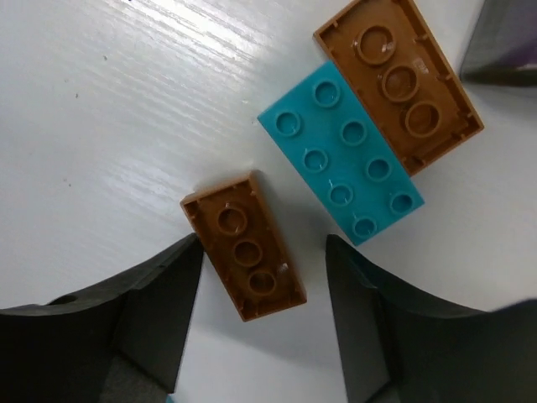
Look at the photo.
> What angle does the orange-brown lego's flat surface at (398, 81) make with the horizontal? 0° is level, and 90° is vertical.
2 degrees
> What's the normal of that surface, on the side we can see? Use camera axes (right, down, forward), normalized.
[-0.10, 0.36, -0.93]
